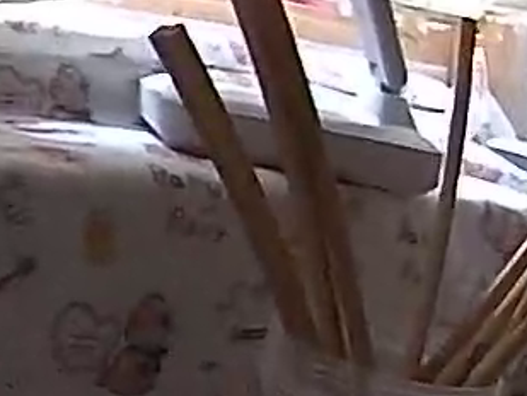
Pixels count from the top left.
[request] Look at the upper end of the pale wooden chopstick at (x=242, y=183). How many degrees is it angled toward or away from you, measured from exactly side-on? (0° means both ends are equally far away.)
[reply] 24° toward me
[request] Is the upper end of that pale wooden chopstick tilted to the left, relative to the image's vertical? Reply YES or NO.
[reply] YES
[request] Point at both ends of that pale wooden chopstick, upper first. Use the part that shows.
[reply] (x=162, y=25) and (x=309, y=346)
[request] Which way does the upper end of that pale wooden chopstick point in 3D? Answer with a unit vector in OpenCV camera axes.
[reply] (-0.40, -0.82, -0.42)
